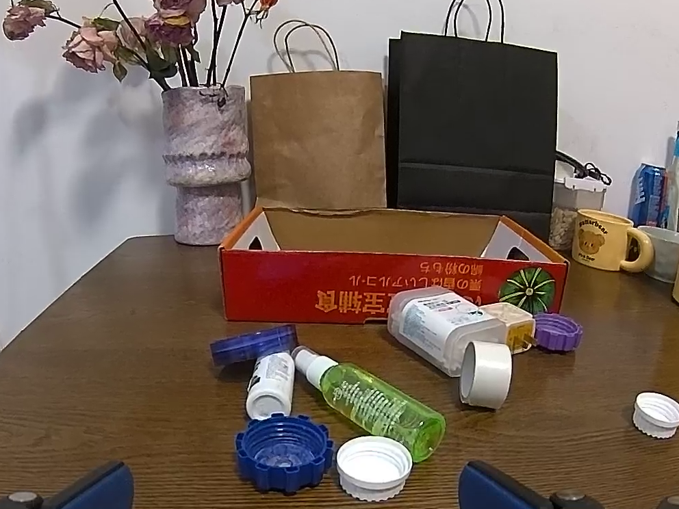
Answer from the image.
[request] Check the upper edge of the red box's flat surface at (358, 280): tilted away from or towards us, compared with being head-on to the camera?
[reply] Towards
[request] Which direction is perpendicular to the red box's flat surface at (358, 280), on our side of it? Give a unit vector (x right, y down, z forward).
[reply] [-0.01, 0.31, -0.95]
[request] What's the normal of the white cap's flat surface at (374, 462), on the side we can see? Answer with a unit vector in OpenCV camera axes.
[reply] [0.04, -0.95, -0.30]
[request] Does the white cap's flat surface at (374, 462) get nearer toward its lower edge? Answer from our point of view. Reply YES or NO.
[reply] YES
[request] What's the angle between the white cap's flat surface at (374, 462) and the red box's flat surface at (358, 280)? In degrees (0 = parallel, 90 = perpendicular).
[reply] 89 degrees
